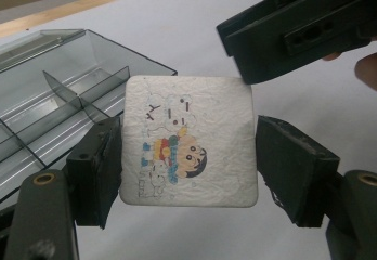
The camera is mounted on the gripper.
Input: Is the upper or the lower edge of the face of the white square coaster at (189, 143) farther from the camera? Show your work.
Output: Normal (right, down, forward): x=0.08, y=-0.23, z=-0.97
Result: Upper
